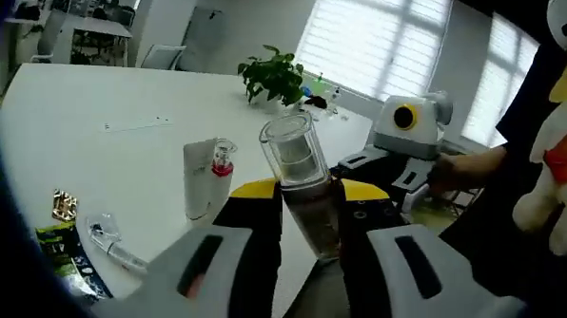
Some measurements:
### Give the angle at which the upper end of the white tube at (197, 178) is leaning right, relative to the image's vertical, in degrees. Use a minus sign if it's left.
2

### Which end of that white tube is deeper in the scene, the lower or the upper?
Lower

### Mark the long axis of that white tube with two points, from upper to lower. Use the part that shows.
(200, 135) and (197, 220)

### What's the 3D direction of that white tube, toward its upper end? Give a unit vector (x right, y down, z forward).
x=0.25, y=-0.85, z=-0.47

